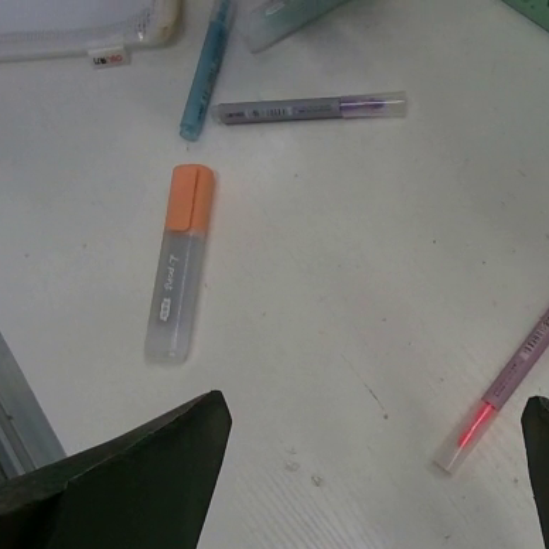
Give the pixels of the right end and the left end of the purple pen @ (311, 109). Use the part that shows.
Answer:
(406, 103) and (212, 116)
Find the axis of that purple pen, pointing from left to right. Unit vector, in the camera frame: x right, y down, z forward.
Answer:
[0.95, -0.04, -0.30]
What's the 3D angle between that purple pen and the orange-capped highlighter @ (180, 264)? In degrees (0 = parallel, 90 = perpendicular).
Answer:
85°
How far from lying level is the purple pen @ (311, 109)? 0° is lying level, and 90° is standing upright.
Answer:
1°
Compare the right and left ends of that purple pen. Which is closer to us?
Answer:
The right end
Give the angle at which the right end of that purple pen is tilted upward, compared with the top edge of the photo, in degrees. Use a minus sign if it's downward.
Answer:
4
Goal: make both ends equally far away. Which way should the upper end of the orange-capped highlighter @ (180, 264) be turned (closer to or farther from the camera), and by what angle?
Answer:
Turn it closer to the camera by 15°
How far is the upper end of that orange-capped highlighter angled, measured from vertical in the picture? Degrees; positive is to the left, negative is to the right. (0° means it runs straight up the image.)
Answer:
-8
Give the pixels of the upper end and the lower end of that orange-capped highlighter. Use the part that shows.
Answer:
(195, 163) and (166, 362)
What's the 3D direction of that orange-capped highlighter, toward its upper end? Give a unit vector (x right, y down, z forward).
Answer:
[0.12, -0.96, 0.26]
